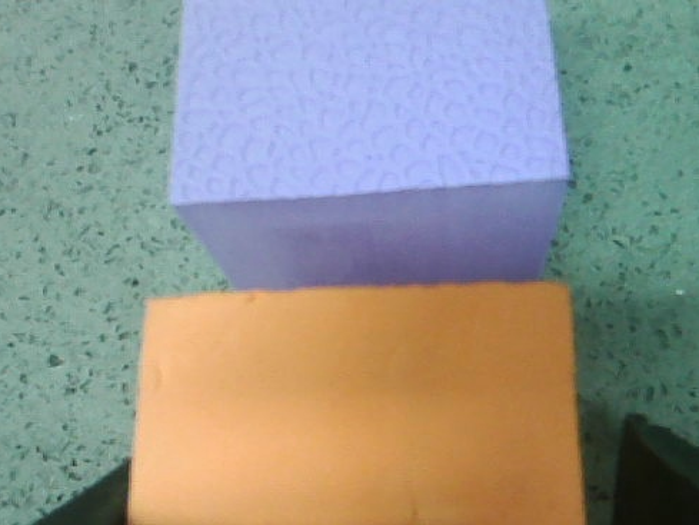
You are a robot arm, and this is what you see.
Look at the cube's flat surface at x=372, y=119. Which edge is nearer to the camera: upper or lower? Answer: the lower edge
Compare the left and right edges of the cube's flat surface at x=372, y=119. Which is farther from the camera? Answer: the left edge
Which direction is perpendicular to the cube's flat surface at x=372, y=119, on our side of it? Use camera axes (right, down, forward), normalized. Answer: (-0.16, -0.40, -0.90)
